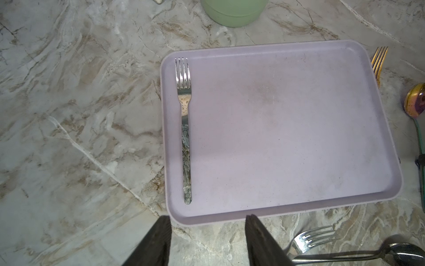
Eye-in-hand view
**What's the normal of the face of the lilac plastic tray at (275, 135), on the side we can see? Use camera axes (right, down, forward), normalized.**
(0.06, -0.19, -0.98)

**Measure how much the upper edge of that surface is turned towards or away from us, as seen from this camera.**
11 deg away

